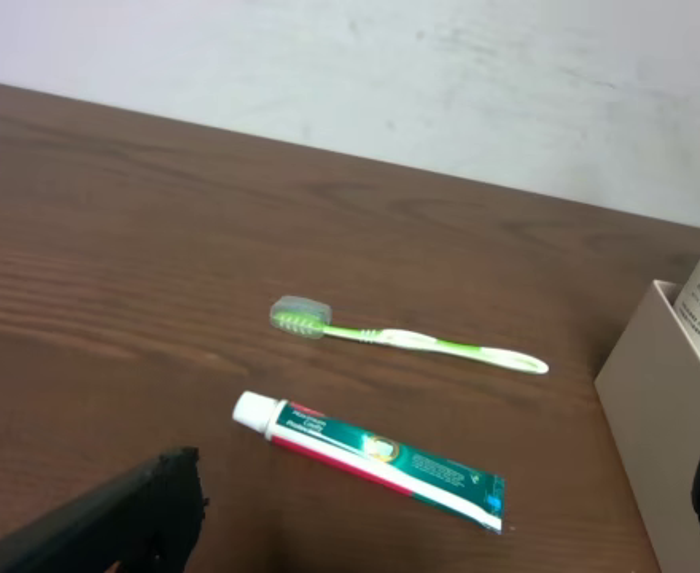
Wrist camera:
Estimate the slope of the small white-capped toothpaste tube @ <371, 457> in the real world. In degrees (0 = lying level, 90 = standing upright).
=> 3°
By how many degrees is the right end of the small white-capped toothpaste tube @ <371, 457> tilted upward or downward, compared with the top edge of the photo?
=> 21° downward
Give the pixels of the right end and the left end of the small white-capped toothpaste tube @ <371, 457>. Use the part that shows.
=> <507, 509> and <236, 404>
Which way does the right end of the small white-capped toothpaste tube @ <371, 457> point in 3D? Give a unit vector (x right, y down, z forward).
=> (0.92, 0.36, -0.17)
